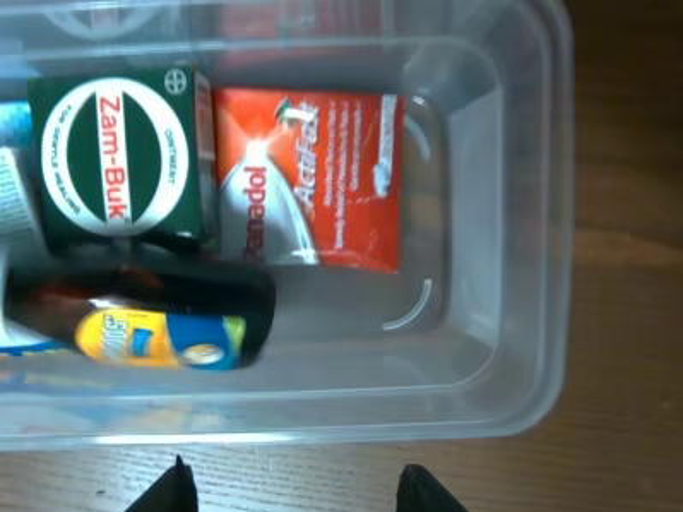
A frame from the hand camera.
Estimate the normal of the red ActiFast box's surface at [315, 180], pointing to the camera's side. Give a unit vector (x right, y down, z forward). [0.04, 0.01, -1.00]
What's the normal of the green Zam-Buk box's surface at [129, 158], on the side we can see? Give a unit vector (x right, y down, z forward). [0.03, 0.02, -1.00]
